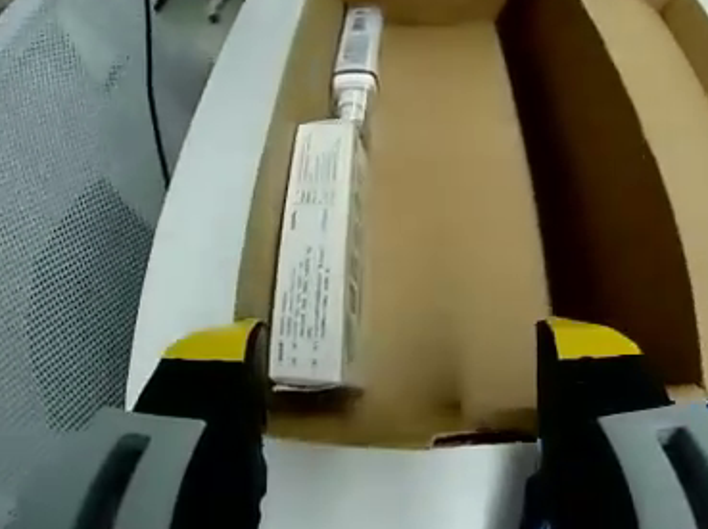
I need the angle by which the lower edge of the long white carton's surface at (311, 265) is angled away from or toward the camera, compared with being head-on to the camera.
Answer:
19° toward the camera
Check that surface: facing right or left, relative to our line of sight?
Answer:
left
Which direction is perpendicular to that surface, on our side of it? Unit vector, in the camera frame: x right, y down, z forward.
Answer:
[-0.14, -0.32, -0.94]
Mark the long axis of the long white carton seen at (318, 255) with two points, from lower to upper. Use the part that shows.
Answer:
(315, 391) and (327, 119)
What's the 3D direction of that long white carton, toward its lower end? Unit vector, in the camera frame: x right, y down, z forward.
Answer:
[-0.01, 0.95, -0.32]
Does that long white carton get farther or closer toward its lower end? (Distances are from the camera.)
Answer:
closer
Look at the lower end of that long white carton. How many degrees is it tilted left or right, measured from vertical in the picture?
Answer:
3° left
